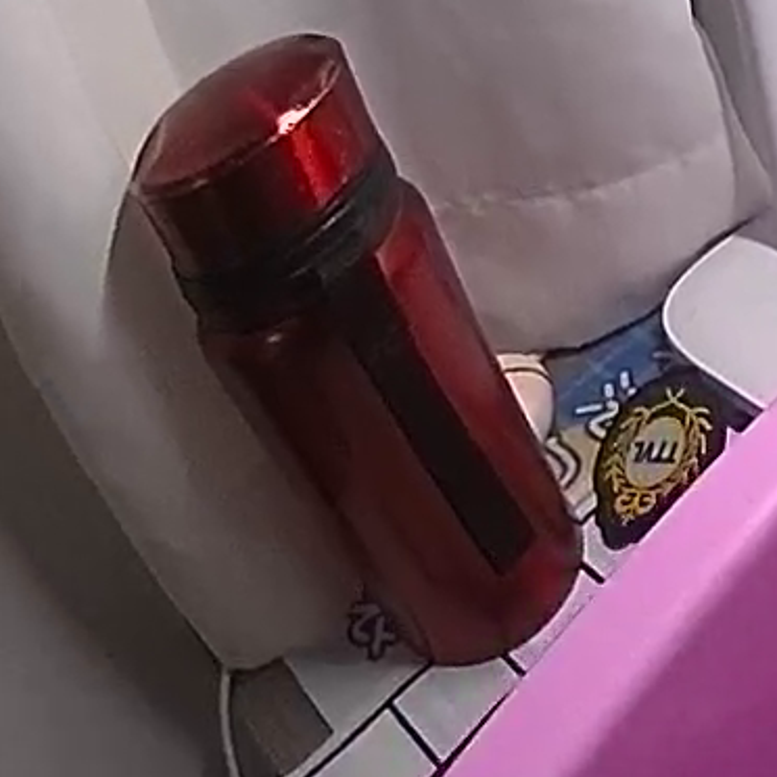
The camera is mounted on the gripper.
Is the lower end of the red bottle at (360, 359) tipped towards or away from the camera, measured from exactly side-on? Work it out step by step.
Ends: lower (533, 638); upper (217, 67)
Axis, upper to lower (right, down, forward): x=0.47, y=0.74, z=0.47
Result: away
